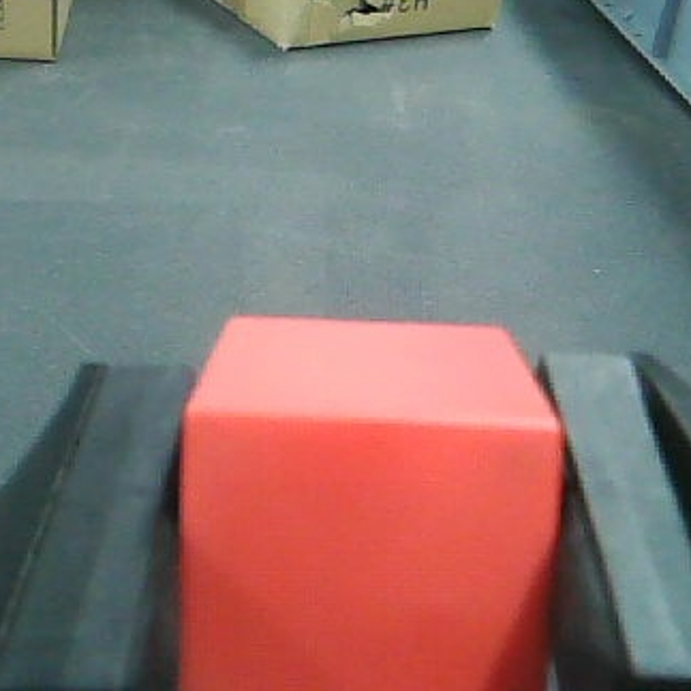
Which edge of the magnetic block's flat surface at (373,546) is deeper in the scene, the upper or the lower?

the lower edge

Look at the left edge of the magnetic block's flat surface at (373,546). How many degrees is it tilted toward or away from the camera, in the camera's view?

3 deg toward the camera

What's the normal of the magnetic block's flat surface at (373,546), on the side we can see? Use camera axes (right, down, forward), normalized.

(0.02, 0.35, -0.94)

